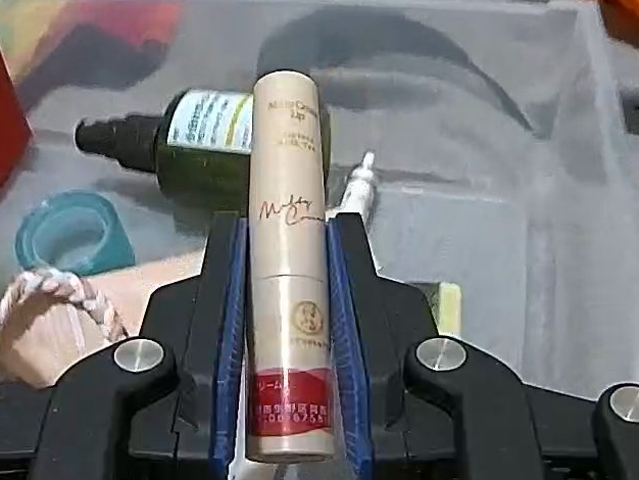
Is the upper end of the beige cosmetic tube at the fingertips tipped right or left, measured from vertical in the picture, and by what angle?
0 degrees
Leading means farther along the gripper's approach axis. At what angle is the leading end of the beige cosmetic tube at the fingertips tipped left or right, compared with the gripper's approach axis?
0 degrees
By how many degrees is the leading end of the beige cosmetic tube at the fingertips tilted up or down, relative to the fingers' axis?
up by 35 degrees
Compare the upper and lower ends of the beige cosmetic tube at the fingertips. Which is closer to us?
lower
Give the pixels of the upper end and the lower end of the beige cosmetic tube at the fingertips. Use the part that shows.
x=288, y=71 and x=290, y=463
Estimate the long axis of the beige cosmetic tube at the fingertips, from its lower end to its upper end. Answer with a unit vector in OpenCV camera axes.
x=-0.03, y=-0.90, z=0.43
